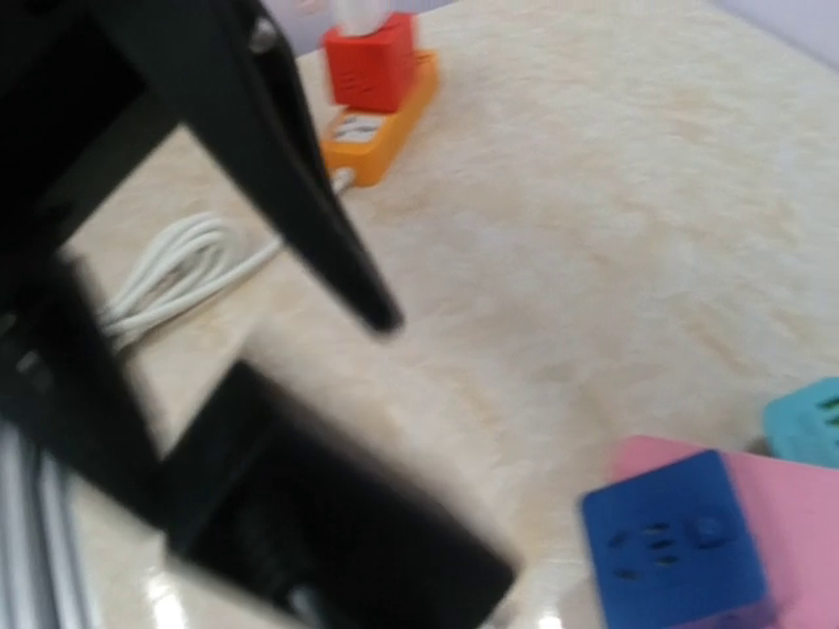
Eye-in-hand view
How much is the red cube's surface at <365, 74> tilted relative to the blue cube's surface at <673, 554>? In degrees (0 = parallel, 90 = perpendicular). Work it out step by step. Normal (right, down, forward): [-0.29, 0.75, -0.59]
Other normal: [-0.46, -0.56, -0.69]
Result: 83°
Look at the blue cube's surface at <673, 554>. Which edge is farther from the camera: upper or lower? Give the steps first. Normal (right, down, forward): [-0.46, -0.56, -0.69]
Result: The upper edge
